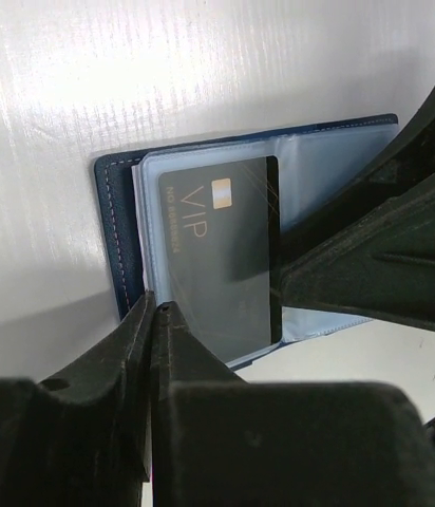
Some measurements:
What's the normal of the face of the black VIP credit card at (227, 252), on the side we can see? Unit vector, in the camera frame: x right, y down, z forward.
[0.52, 0.22, -0.83]

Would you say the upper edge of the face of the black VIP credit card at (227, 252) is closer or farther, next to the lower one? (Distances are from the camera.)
closer

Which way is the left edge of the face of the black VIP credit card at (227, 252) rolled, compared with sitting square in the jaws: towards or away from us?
towards us

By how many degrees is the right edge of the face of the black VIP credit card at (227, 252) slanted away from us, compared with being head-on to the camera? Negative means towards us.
33

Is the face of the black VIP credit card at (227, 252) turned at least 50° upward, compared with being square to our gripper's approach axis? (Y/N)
N

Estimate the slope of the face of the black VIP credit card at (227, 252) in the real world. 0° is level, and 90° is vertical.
2°

